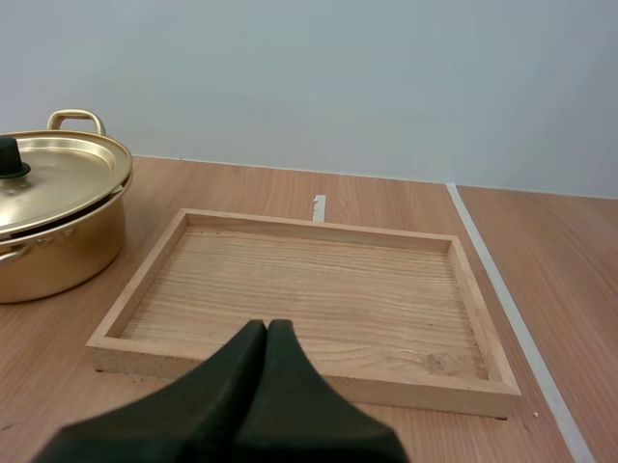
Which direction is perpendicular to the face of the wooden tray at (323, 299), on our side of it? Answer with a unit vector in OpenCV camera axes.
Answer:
(0.06, -0.81, -0.59)
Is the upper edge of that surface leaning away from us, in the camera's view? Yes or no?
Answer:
Yes.
